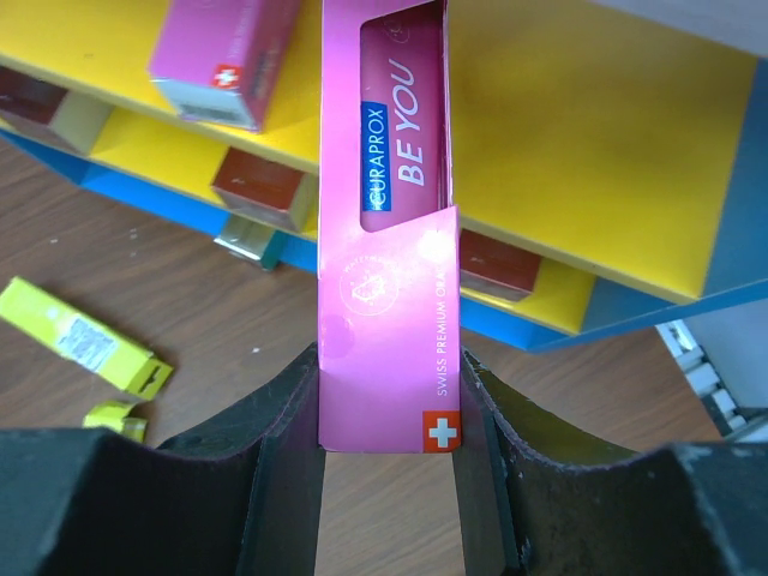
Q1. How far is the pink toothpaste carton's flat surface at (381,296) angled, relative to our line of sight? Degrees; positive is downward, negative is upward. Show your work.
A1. Normal (right, down, forward): (-0.05, -0.14, -0.99)
Result: -7

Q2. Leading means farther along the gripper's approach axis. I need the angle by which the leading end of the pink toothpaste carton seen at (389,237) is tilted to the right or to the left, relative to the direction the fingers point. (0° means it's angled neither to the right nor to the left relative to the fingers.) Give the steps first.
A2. Ends: upper (390,0); lower (388,451)
Axis, lower to upper (right, down, forward): (0.01, -0.98, 0.20)
Fingers: (0.01, -0.76, 0.65)
Result: 0°.

